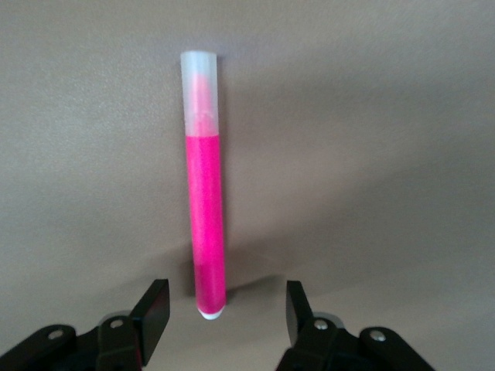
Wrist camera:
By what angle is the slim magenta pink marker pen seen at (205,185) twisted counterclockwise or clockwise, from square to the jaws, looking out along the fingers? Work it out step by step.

Ends: lower (213,319); upper (198,51)
Axis, upper to lower (right, down, forward): x=0.02, y=0.98, z=0.22
Fingers: x=0.00, y=-0.11, z=0.99
Result: CCW by 1°

